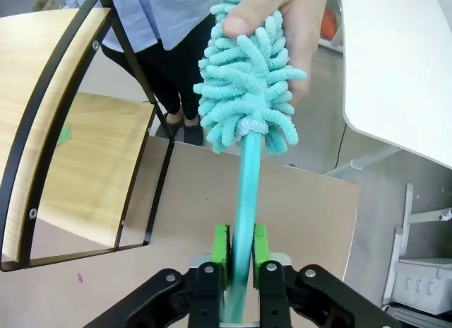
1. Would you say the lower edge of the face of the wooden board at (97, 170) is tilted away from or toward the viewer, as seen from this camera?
toward
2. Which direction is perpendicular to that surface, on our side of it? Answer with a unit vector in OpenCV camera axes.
[0.04, -0.23, -0.97]
